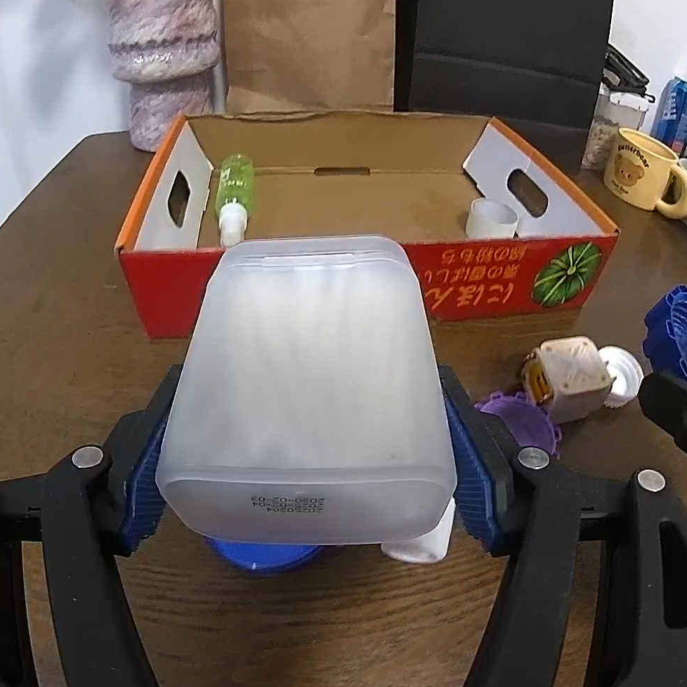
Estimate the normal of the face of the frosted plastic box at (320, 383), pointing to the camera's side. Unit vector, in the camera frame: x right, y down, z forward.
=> [0.06, -0.62, -0.78]
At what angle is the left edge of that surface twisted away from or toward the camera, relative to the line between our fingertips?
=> Away by 1°.
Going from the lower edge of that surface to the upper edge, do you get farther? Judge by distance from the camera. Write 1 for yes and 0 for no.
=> 1
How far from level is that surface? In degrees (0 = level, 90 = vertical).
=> 3°.
